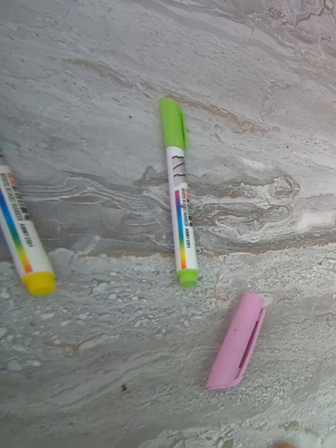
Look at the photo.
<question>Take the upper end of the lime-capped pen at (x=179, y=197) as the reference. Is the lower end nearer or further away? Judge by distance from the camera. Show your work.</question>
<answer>Ends: lower (x=188, y=286); upper (x=169, y=98)
Axis, upper to lower (right, down, forward): (0.03, 0.84, -0.55)
Result: nearer</answer>
